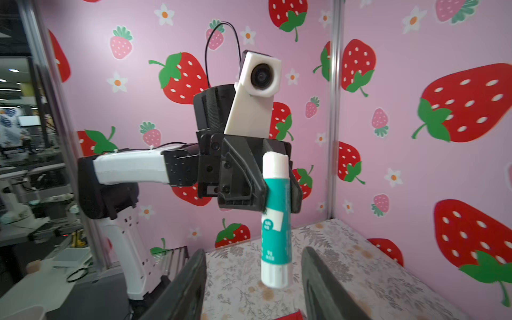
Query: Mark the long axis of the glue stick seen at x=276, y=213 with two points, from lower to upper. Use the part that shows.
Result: x=276, y=288 and x=277, y=151
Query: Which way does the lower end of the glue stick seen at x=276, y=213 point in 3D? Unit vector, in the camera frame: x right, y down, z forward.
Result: [-0.04, 0.98, -0.21]
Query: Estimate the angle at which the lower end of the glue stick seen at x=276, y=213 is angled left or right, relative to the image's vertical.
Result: 1 degree left
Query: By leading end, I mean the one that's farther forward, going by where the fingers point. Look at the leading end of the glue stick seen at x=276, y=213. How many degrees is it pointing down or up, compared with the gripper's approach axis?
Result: 51 degrees up
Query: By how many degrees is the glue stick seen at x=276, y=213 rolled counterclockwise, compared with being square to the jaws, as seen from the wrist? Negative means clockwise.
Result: -2
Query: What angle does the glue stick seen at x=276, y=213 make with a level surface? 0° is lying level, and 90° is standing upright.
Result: 63 degrees
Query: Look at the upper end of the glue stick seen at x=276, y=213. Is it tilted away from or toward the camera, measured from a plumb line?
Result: Away
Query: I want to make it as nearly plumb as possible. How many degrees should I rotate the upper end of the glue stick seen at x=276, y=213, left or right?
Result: Turn it 3 degrees left
